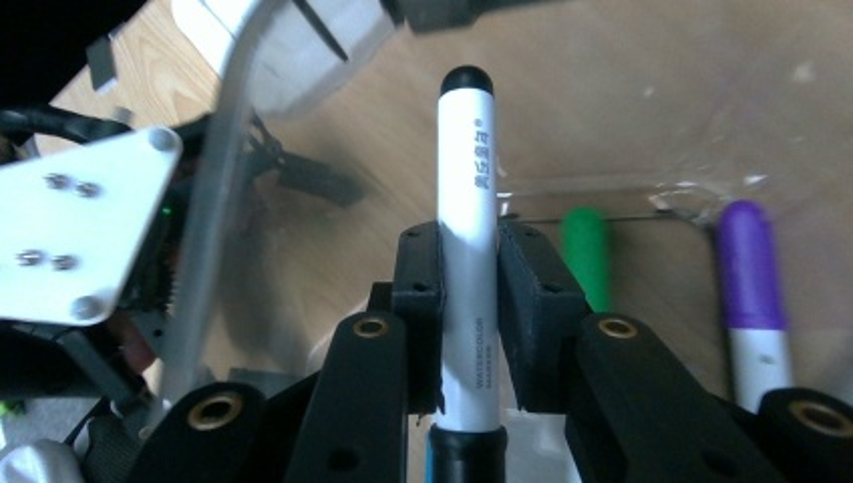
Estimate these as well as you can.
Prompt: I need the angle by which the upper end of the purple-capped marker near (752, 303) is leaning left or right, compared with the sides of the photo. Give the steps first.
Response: Ends: upper (737, 201); lower (767, 413)
Result: left by 8°

